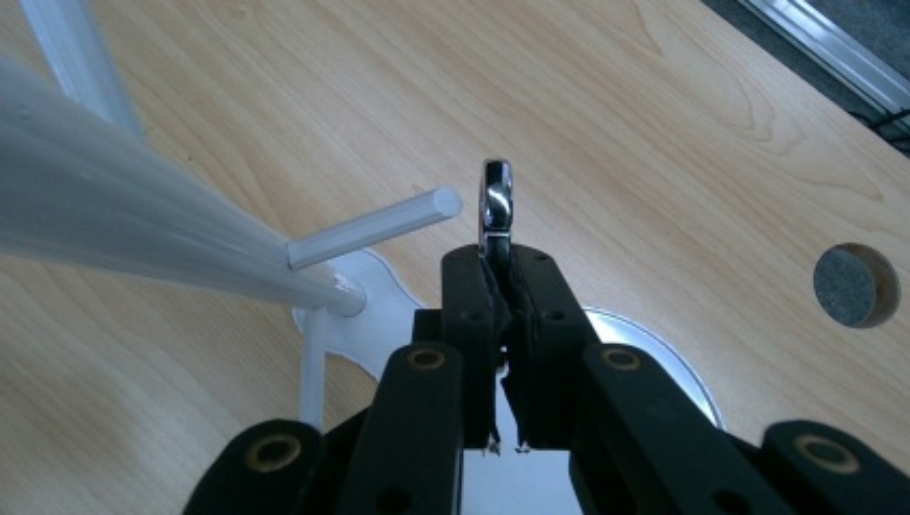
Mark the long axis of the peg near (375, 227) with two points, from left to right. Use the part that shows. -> (287, 258) and (460, 198)
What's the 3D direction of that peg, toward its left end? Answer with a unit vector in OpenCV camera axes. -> [-0.84, 0.23, 0.49]
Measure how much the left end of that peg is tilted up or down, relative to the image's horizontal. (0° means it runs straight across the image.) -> Down by 19 deg
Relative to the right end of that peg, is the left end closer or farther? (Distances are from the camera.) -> Farther
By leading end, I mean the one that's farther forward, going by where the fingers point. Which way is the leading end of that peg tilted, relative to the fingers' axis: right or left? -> Left
